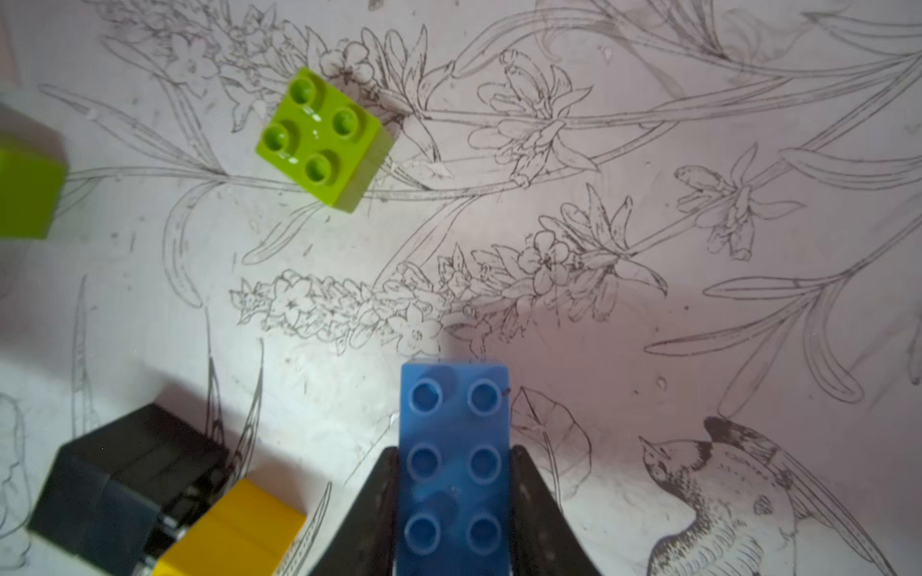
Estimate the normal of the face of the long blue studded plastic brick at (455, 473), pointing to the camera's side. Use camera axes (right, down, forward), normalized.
[0.07, -0.23, -0.97]
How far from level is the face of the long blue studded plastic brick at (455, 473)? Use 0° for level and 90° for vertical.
19°
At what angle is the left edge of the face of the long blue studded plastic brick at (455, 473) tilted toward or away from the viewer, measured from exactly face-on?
toward the viewer by 3°
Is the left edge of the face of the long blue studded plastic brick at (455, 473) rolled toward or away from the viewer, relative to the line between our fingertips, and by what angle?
toward the viewer by 3°
